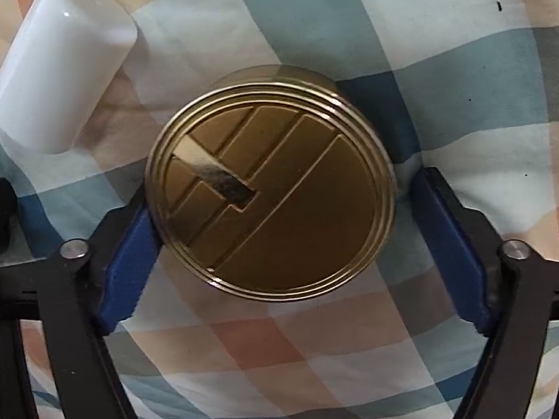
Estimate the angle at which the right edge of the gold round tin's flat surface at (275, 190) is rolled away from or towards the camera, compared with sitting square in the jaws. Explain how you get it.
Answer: Normal (right, down, forward): [-0.11, 0.44, -0.89]
Line between the fingertips: [1.00, 0.01, -0.03]
Result: 4 deg towards the camera
